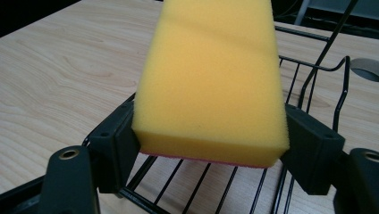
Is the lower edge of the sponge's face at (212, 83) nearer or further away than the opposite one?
nearer
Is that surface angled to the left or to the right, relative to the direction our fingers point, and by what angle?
3 deg right
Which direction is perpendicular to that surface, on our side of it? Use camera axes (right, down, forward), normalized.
[0.05, -0.42, -0.90]
